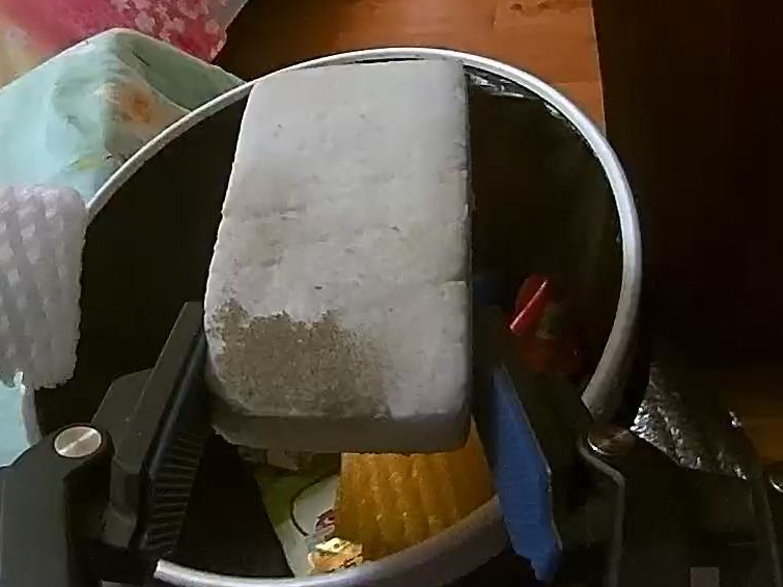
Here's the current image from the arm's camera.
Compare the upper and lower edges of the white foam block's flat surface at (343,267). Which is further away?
The upper edge.
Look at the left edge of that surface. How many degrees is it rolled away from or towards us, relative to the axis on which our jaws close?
Away from us by 7 deg.
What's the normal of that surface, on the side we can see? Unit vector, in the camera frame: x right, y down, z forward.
x=-0.05, y=-0.32, z=-0.95
